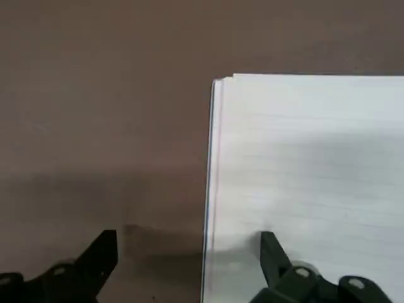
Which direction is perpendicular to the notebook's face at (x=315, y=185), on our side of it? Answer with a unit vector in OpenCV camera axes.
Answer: x=-0.12, y=0.03, z=-0.99
